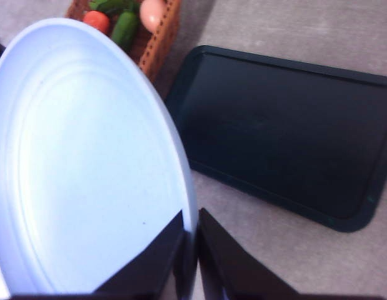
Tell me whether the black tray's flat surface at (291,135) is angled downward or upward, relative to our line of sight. Upward.
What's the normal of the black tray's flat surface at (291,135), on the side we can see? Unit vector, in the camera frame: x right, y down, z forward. x=-0.37, y=-0.29, z=-0.88
